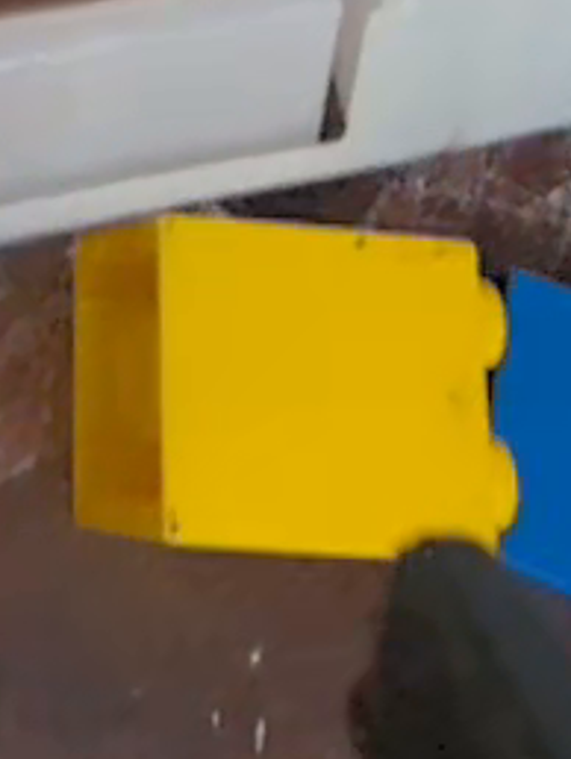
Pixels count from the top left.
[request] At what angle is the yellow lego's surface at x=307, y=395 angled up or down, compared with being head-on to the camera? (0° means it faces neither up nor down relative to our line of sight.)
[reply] 2° up.
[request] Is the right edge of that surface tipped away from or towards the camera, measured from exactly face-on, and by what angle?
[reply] 24° away from the camera.
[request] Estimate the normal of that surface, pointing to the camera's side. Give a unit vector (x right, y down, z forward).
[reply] (0.39, -0.04, -0.92)
